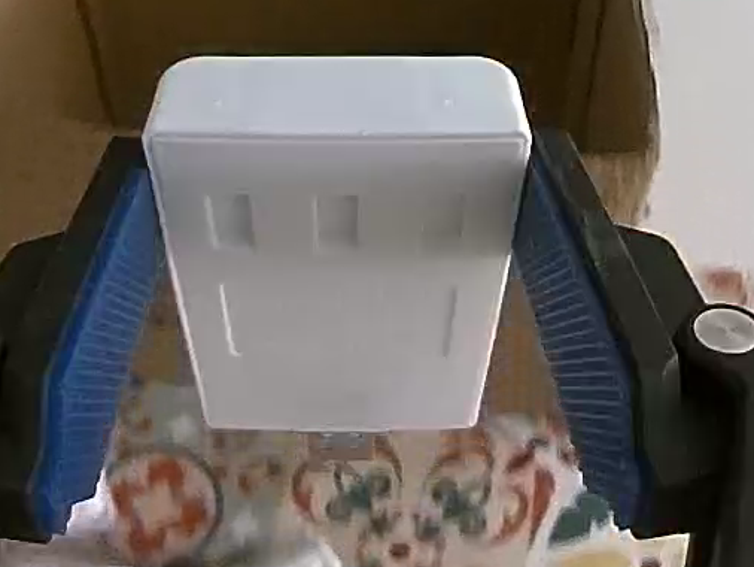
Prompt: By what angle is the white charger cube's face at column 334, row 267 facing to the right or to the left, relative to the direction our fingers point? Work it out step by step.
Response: Normal (right, down, forward): [0.03, 0.78, -0.63]
Fingers: [-0.04, -0.61, 0.79]
Result: 1 degree left

